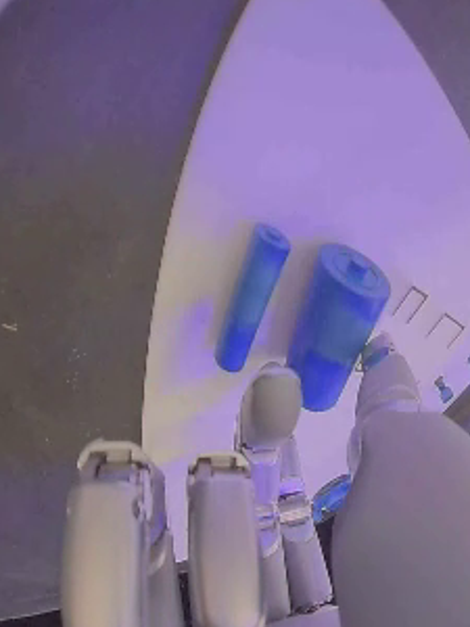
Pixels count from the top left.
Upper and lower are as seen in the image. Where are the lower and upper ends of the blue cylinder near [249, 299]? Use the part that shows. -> [225, 369] and [277, 229]
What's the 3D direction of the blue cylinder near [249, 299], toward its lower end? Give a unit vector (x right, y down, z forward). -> x=-0.32, y=0.79, z=0.52
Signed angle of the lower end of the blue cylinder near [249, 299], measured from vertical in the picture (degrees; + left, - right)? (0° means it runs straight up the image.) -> 20
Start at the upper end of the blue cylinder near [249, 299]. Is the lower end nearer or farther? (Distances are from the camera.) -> Farther
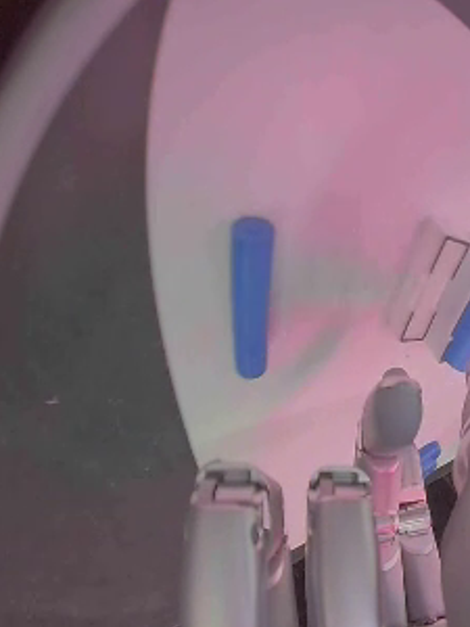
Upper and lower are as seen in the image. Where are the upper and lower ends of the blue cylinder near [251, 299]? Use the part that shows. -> [253, 218] and [253, 377]
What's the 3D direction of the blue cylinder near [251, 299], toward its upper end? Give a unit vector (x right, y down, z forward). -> x=-0.07, y=-0.81, z=-0.59
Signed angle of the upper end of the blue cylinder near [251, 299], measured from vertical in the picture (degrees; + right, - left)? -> 0
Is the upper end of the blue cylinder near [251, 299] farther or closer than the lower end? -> Closer
